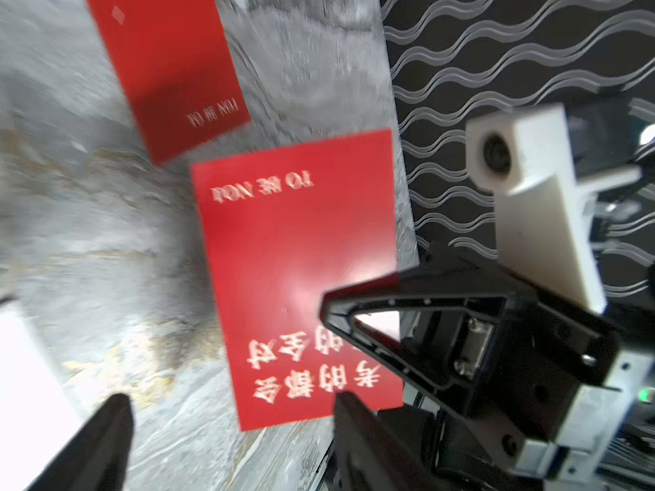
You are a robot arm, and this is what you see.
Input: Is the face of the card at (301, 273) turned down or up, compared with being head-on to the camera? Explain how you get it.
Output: Normal (right, down, forward): x=0.30, y=0.27, z=-0.91
Result: down
